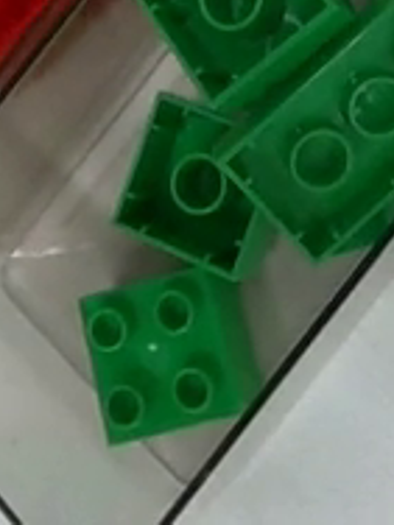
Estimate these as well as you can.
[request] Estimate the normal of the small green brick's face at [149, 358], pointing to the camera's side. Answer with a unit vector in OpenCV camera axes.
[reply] x=-0.25, y=-0.02, z=-0.97
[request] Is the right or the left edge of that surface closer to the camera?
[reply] right
